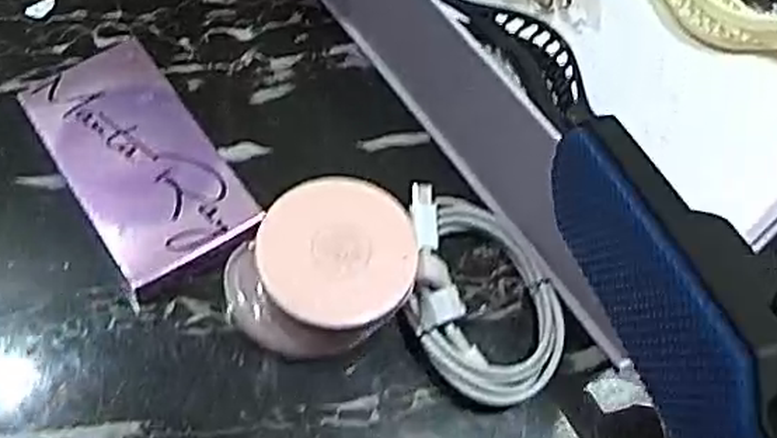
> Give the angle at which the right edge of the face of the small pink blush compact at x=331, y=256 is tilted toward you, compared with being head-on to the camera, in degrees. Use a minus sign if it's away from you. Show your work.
Normal (right, down, forward): x=0.15, y=-0.41, z=-0.90
Result: -6
